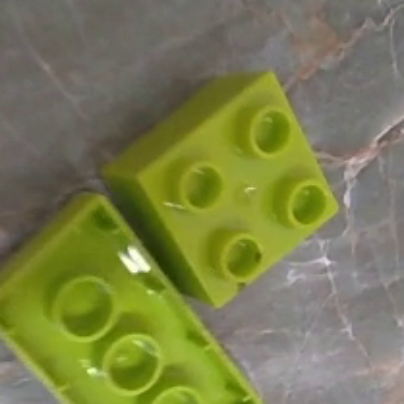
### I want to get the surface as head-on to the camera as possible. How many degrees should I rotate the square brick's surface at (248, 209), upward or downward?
Turn it upward by 6 degrees.

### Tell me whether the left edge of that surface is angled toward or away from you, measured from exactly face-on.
Toward me.

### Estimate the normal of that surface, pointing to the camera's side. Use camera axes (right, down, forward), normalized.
[0.47, 0.07, -0.88]

